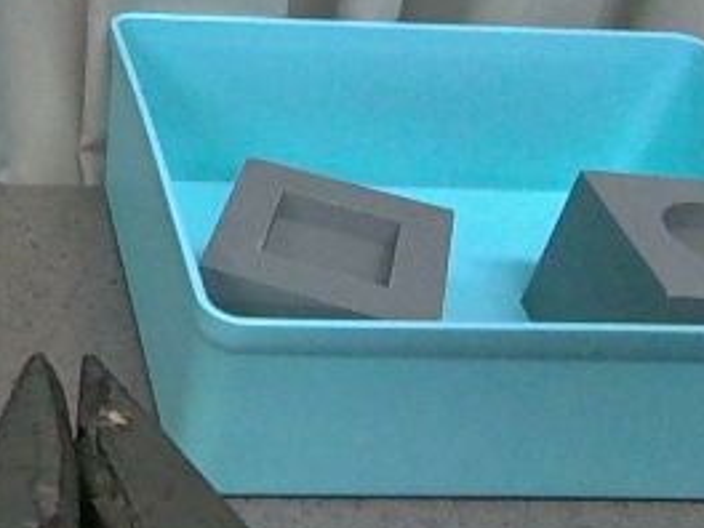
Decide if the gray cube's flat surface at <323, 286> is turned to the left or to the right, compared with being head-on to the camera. right
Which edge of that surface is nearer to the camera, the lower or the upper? lower
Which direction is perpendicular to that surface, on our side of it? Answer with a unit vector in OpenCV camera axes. [0.26, -0.80, -0.55]
